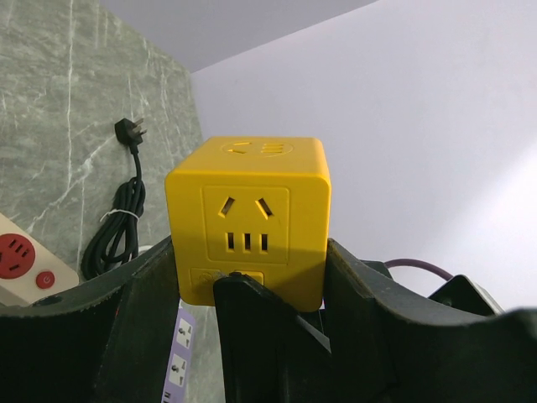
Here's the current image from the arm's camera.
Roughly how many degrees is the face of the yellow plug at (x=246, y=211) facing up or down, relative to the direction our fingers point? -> up by 27°
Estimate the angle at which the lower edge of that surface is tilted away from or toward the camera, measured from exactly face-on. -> away by 25°
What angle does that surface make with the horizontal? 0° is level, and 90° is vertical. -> 86°
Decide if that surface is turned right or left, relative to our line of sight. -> left
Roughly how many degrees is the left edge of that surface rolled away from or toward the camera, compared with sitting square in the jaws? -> away by 4°
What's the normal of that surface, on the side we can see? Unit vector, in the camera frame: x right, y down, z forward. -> x=-0.09, y=0.39, z=-0.92
